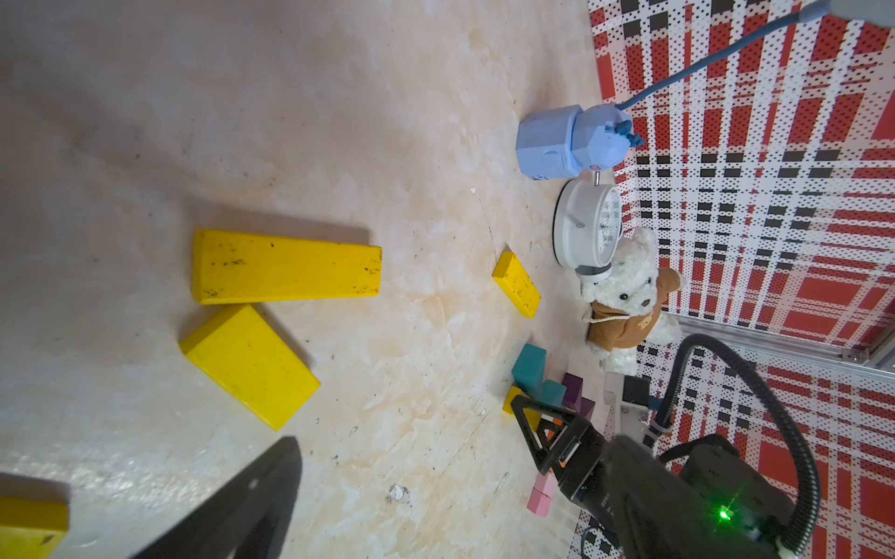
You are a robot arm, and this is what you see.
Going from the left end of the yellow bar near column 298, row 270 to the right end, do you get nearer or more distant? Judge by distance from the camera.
more distant
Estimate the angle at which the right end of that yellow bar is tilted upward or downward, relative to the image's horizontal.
downward by 1°
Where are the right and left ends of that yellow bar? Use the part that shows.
column 381, row 272 and column 192, row 267
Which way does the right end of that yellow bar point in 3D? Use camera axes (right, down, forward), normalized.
[0.67, 0.00, 0.75]
